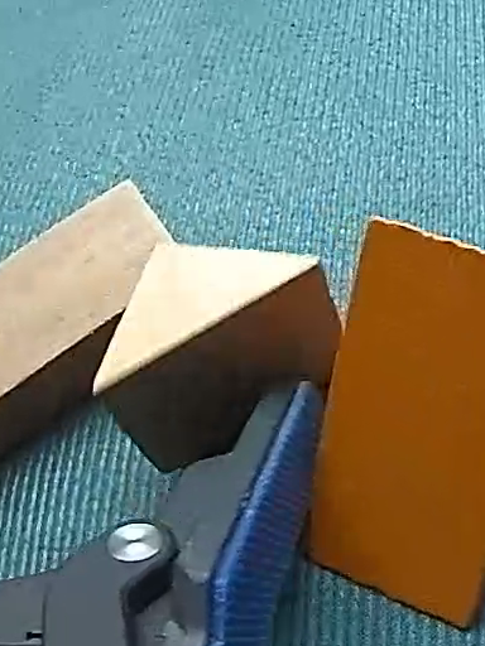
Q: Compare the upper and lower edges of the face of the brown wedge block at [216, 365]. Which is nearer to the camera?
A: the upper edge
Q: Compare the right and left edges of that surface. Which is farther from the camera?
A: the right edge
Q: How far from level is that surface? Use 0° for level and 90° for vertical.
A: 72°
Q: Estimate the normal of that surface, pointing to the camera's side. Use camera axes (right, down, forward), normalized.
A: (0.28, 0.58, -0.76)
